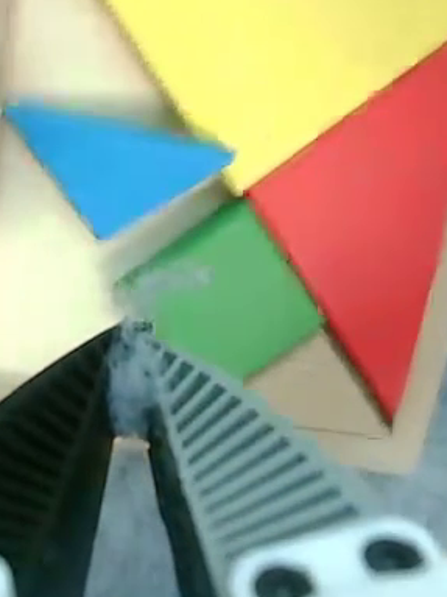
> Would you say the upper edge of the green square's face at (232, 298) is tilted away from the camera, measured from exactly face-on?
no
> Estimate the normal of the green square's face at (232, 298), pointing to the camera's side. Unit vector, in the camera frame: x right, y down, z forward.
[0.21, 0.30, -0.93]
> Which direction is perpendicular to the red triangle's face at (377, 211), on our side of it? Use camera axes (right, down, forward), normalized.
[0.19, 0.31, -0.93]
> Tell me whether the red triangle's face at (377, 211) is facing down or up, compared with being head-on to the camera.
down
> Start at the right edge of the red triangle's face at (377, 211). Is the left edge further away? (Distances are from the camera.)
no
